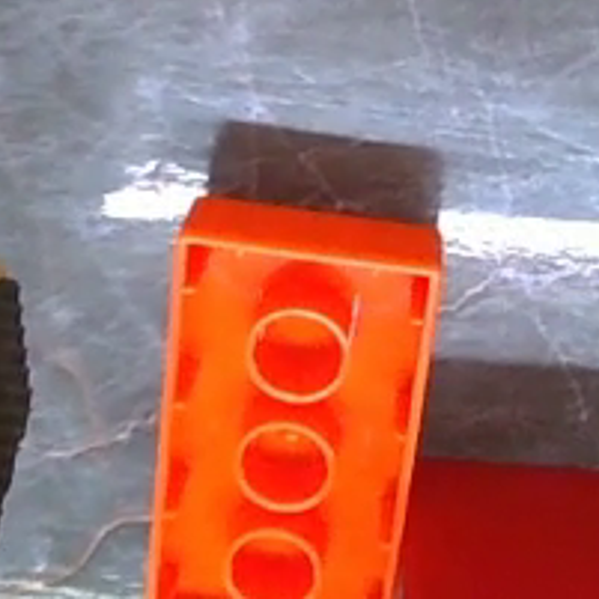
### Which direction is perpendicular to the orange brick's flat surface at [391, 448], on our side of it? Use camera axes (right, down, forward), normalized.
(-0.22, 0.50, -0.84)

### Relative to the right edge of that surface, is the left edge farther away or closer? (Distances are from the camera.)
farther away

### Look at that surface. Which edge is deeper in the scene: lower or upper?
lower

